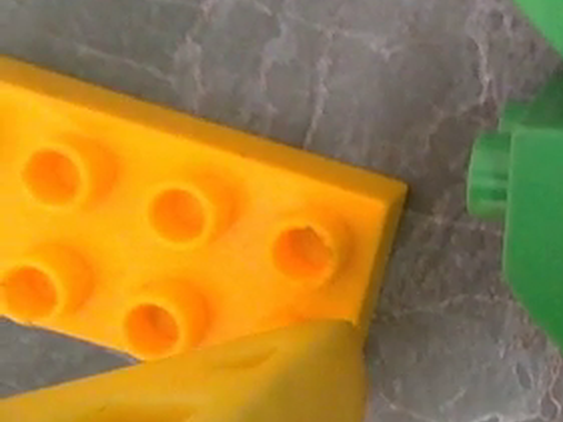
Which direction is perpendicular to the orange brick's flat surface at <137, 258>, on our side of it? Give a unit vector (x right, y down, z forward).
x=-0.40, y=0.27, z=-0.88
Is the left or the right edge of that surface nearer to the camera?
Right.
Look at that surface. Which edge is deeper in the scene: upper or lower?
Lower.
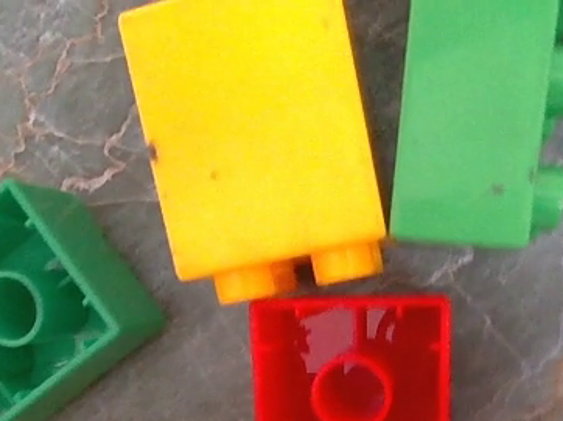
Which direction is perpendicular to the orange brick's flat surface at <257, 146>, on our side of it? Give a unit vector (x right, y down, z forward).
x=-0.25, y=-0.08, z=-0.97
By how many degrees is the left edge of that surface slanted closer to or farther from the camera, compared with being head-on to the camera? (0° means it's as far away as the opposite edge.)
Farther by 17°.
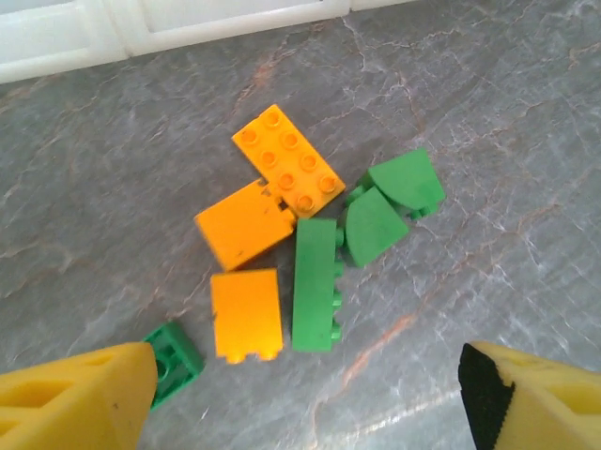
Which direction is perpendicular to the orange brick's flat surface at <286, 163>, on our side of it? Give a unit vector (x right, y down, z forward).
x=0.01, y=-0.10, z=-0.99
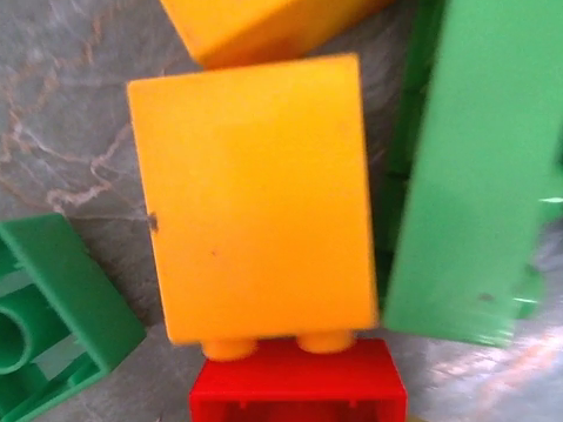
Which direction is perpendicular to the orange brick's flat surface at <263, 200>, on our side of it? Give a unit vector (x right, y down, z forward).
x=-0.09, y=0.10, z=-0.99
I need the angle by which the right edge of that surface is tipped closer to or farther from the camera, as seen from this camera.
Closer by 7°.
